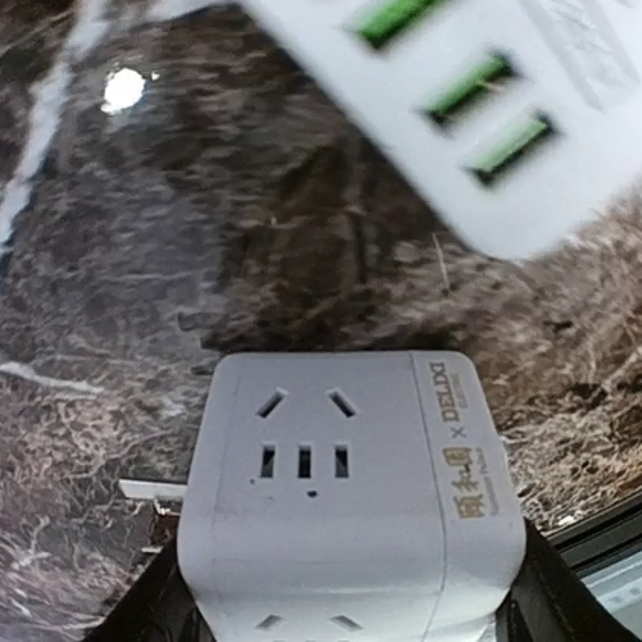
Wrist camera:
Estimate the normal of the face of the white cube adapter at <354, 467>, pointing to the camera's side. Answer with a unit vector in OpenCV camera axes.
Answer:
(0.01, -0.81, -0.58)
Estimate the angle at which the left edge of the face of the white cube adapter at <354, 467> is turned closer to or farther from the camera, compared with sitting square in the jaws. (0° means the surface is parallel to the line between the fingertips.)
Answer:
3° closer
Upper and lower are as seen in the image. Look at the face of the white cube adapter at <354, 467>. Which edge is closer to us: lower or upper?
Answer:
lower
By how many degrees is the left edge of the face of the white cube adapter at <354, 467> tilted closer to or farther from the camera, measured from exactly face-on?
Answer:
4° closer
